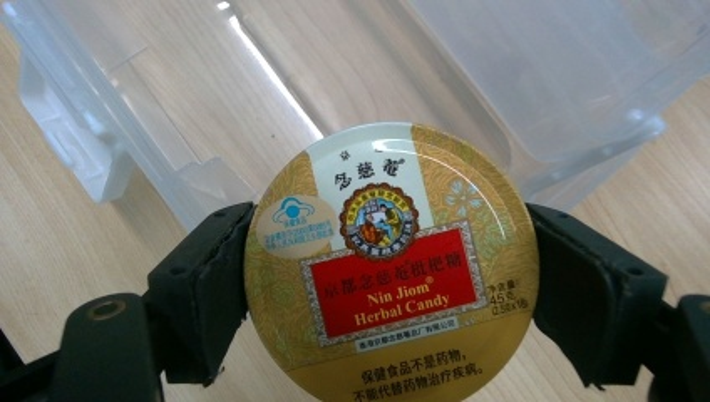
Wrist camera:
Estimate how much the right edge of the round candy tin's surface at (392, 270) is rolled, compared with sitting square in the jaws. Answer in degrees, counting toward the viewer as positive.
-1
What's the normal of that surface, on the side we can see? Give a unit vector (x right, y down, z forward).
[0.02, 0.00, -1.00]
